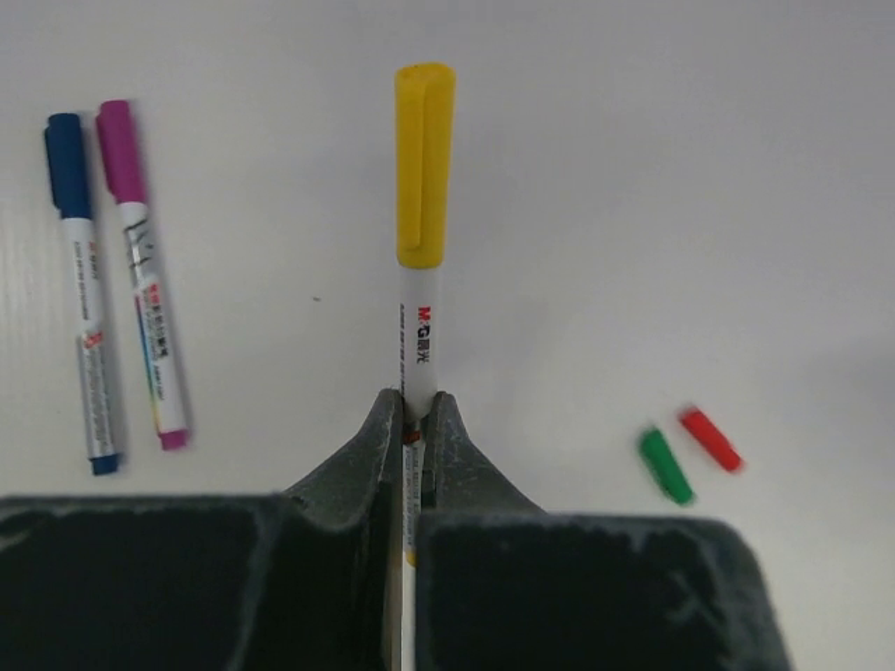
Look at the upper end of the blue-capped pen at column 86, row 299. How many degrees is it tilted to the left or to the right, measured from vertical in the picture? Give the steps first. Ends: upper column 64, row 112; lower column 107, row 473
Result: left by 7°
